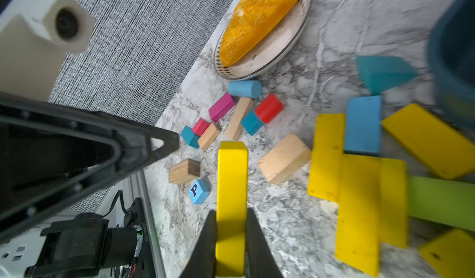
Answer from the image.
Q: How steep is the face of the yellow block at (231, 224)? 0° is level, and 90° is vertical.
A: 46 degrees.
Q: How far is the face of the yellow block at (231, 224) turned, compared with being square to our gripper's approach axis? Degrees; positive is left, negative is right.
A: 0
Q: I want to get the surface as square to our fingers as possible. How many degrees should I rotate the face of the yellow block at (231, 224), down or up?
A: Turn it 30 degrees down.
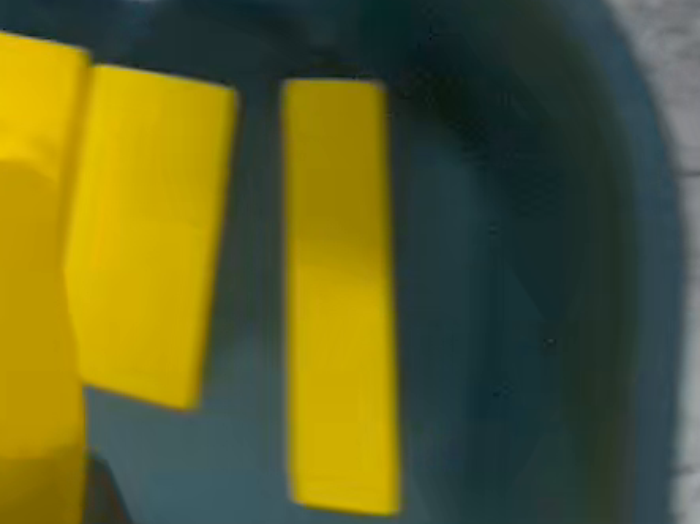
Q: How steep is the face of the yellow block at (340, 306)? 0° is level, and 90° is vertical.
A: 2 degrees.
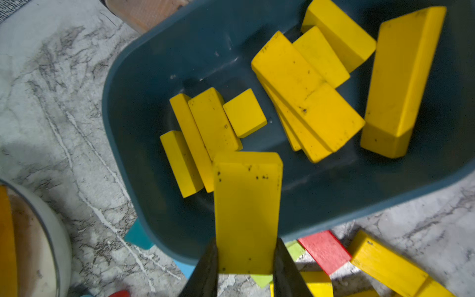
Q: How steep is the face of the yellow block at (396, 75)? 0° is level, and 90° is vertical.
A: 62 degrees.
